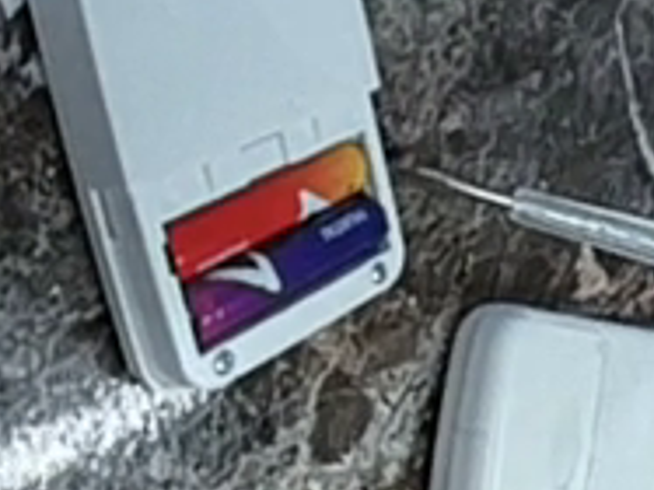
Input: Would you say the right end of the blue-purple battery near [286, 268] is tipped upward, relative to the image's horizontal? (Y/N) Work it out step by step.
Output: Ends: right [385, 215]; left [187, 320]
Result: Y
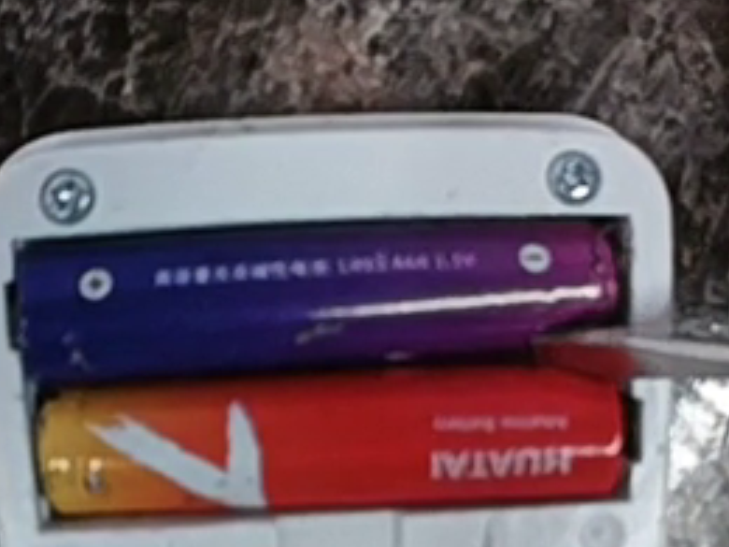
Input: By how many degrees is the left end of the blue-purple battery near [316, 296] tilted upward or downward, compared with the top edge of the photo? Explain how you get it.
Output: Ends: left [13, 321]; right [619, 284]
Result: 4° down
